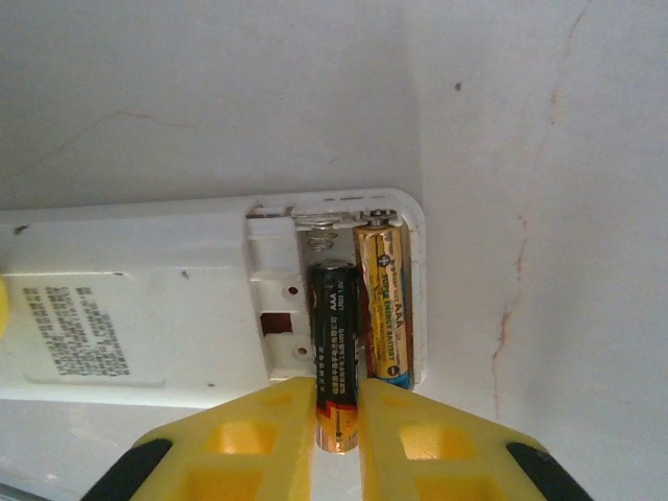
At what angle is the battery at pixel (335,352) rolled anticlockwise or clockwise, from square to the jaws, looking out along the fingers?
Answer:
1° anticlockwise
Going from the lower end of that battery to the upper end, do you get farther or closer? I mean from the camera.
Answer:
closer
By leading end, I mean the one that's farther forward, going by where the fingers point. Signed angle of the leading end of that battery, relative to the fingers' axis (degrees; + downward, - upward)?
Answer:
-74
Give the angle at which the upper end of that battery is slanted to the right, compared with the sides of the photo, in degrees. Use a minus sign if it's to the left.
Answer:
-1
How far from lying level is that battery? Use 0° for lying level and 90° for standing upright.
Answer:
10°
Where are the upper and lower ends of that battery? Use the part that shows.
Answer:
(334,261) and (337,453)
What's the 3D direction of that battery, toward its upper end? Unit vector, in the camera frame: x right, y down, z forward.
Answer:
x=-0.01, y=-0.98, z=-0.19
